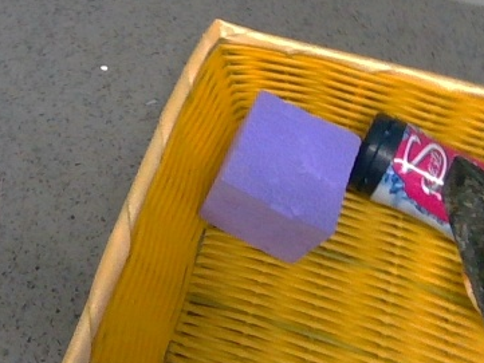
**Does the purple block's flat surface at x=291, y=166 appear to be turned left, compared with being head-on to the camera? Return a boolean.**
false

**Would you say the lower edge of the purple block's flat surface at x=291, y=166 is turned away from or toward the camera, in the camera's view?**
toward the camera

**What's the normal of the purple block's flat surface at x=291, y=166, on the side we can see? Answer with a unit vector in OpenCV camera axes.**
[0.27, -0.37, -0.89]

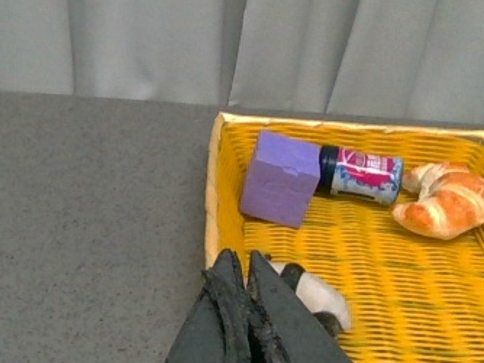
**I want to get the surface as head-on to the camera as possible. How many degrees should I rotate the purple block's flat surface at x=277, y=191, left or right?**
turn it right by 4 degrees

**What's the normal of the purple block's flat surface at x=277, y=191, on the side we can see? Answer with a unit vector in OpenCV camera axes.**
[-0.11, 0.56, -0.82]

